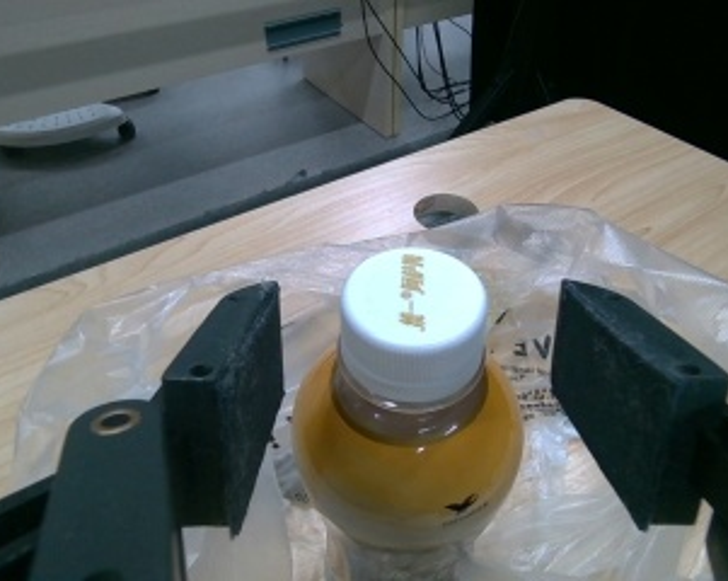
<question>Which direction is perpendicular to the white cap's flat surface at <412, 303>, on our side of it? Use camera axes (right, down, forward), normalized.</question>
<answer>[0.01, -0.69, -0.72]</answer>
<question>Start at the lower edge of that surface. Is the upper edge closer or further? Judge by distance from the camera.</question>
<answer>Further</answer>
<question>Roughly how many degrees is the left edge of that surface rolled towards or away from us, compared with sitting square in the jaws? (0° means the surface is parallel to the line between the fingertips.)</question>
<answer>1 degree towards</answer>
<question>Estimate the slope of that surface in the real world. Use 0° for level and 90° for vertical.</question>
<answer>2 degrees</answer>
